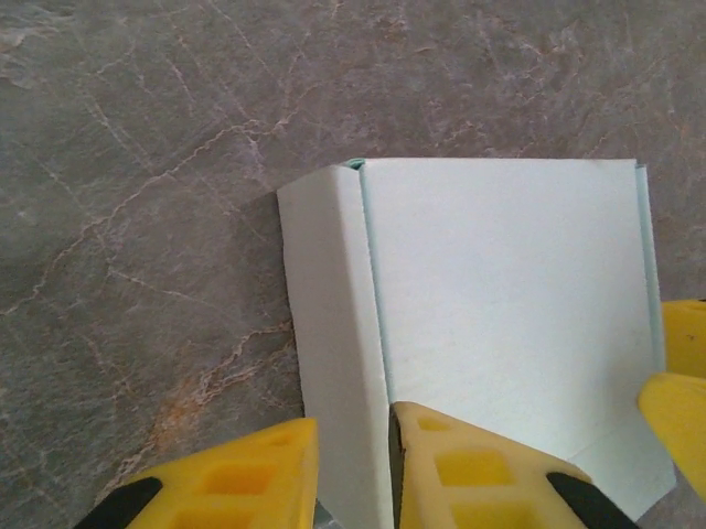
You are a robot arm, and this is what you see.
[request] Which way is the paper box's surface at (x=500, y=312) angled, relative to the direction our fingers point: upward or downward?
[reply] Upward.
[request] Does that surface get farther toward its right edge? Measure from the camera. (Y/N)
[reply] Y
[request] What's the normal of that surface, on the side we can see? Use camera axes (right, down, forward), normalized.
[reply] (0.53, -0.05, -0.84)
